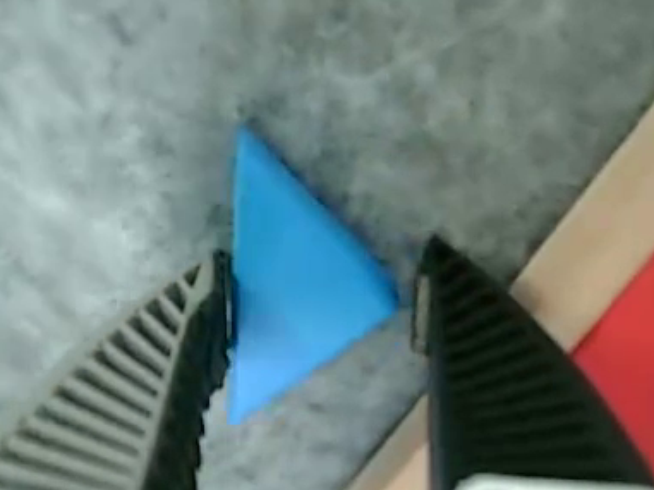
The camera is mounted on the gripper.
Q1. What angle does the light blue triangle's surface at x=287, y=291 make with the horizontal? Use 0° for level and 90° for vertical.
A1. 6°

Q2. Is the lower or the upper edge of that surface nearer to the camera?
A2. upper

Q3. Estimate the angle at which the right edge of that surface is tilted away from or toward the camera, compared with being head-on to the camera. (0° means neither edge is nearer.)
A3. toward by 5°

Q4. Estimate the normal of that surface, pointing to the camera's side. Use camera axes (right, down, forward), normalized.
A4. [-0.03, 0.41, -0.91]

